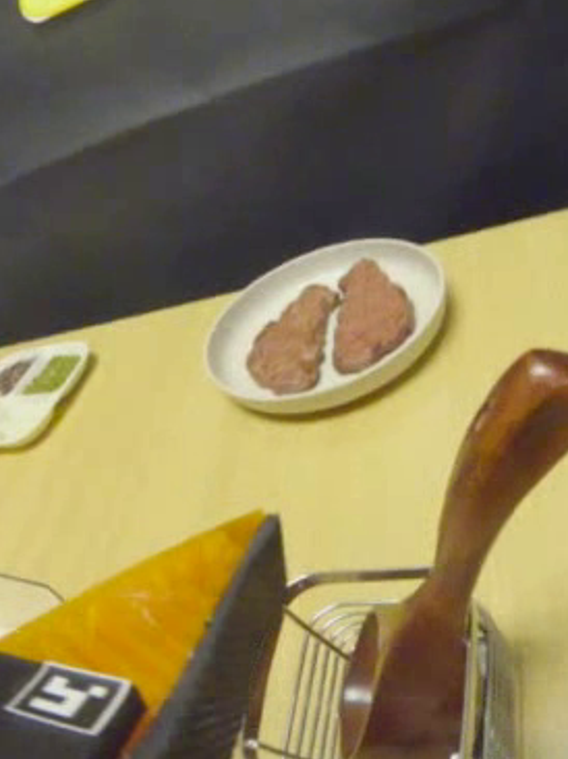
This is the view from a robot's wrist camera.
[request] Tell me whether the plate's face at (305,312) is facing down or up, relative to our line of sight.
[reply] Up.
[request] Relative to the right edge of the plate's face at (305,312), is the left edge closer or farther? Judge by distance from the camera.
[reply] Farther.
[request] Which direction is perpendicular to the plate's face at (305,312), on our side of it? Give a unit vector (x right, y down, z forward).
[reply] (-0.45, -0.67, -0.58)
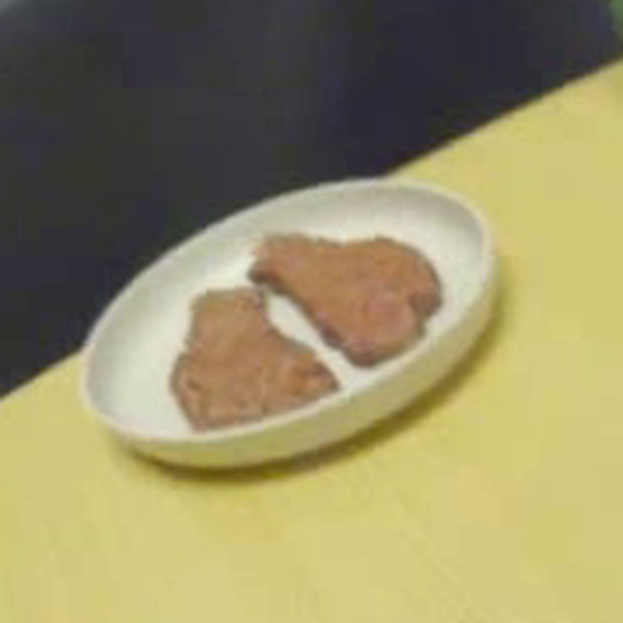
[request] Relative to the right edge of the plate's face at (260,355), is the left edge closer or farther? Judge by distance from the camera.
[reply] Farther.
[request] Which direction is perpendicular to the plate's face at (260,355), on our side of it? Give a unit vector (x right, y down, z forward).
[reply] (-0.36, -0.77, -0.52)
